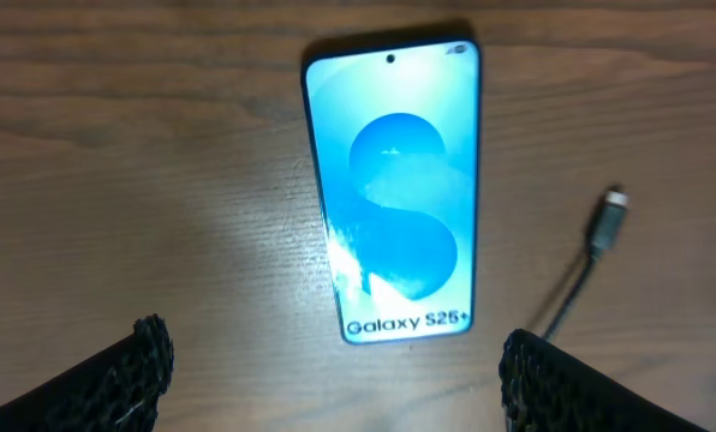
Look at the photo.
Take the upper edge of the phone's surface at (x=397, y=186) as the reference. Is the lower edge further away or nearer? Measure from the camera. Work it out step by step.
Normal (right, down, forward): (0.05, 0.43, -0.90)
Result: further away

